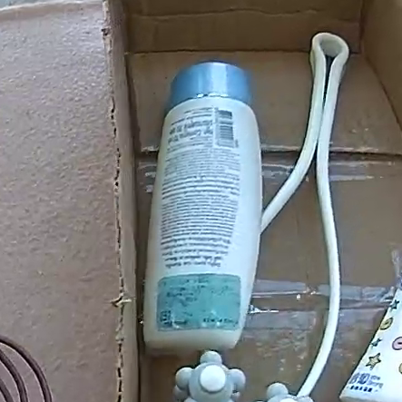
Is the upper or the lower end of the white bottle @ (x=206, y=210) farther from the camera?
upper
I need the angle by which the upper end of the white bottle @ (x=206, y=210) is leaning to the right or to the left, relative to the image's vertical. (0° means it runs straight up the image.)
right by 4 degrees
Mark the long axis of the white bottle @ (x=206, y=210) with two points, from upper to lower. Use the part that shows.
(x=208, y=61) and (x=189, y=359)
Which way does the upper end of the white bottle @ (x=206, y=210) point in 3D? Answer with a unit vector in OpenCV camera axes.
x=0.07, y=-0.79, z=0.60
